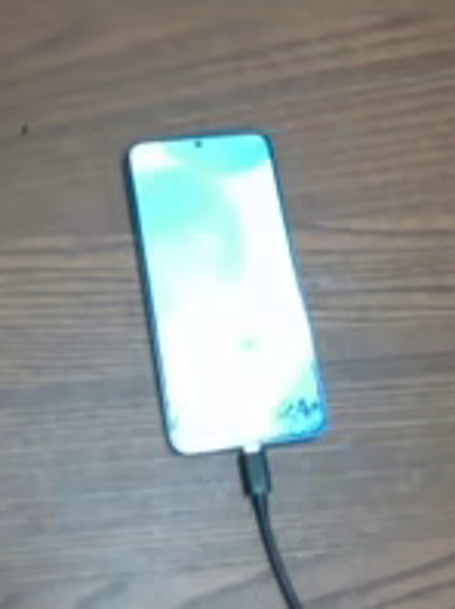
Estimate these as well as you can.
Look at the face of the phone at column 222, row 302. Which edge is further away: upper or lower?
upper
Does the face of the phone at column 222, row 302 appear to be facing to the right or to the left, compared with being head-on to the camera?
right
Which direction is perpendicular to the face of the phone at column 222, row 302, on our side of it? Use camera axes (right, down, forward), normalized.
(0.17, -0.31, -0.94)
